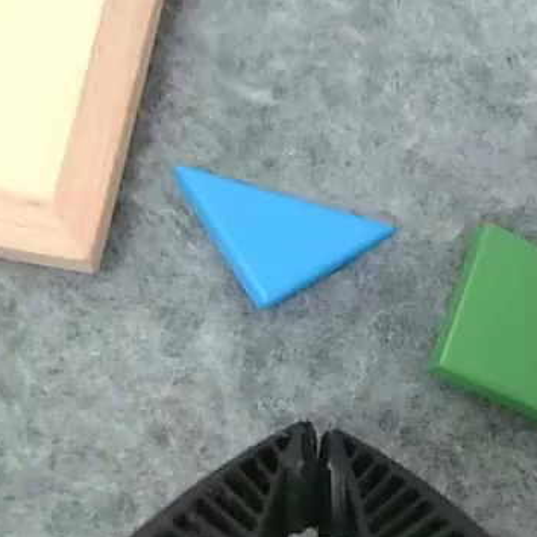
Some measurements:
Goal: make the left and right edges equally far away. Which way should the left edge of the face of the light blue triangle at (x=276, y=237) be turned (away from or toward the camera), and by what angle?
turn it away from the camera by 8°
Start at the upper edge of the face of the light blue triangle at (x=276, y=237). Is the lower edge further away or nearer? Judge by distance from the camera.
nearer
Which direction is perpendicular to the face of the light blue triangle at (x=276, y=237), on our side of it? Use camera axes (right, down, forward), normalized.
x=0.11, y=-0.29, z=-0.95
